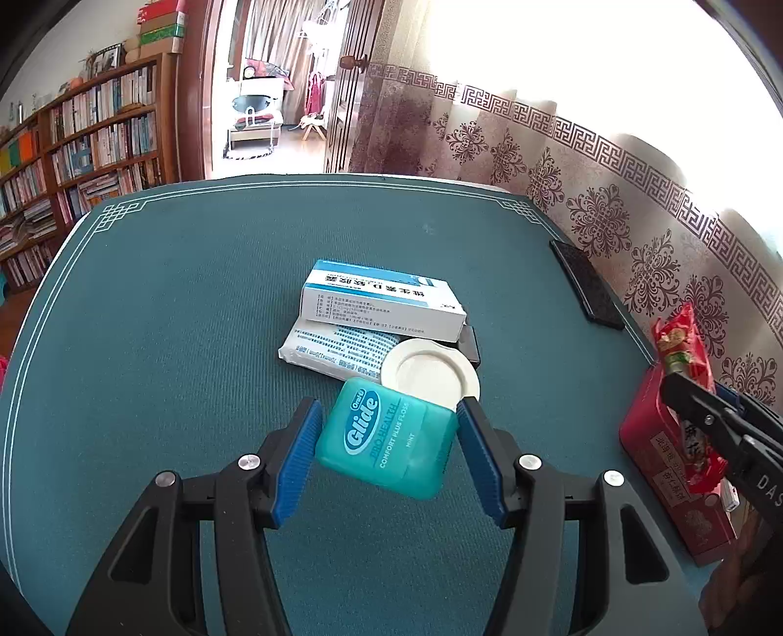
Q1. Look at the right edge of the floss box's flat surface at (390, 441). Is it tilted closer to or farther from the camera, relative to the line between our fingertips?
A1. farther

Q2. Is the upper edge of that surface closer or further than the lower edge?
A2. further

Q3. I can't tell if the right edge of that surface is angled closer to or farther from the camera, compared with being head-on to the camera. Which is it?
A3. farther

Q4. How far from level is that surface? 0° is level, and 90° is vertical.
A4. 9°

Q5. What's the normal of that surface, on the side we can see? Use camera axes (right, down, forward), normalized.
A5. (0.17, -0.53, -0.83)

